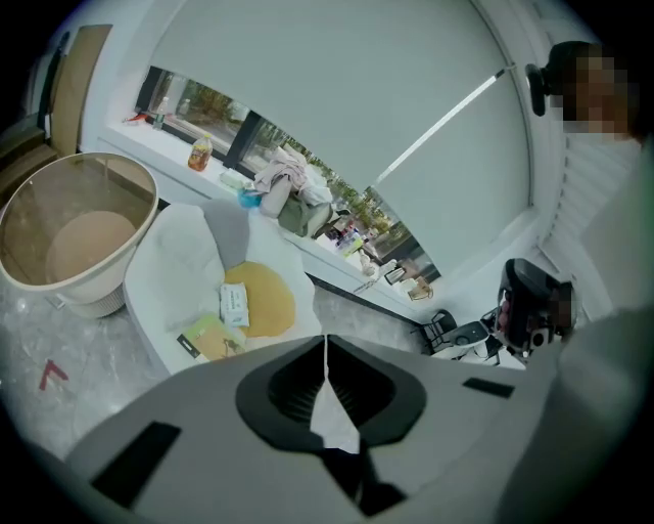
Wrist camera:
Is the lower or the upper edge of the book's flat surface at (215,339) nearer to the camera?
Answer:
Lower.
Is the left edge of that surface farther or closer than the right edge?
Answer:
Closer.
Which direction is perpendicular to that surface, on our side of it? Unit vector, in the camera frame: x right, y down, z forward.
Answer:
[0.77, -0.63, 0.10]
